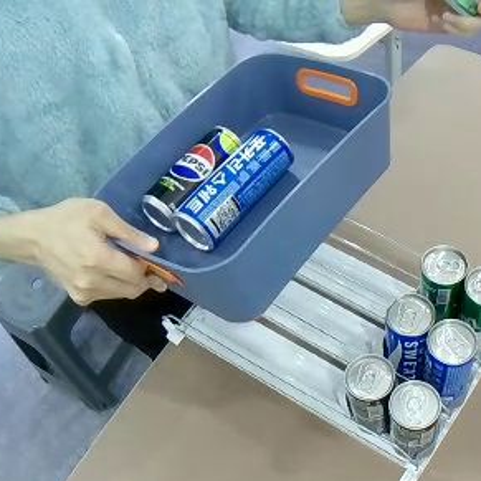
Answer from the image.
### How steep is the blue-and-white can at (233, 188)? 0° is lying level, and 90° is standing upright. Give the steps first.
Ends: left (184, 237); right (284, 140)
Axis, right to left (right, down, forward): (-0.63, 0.67, -0.38)
Up: (-0.22, -0.60, -0.77)
Result: 2°

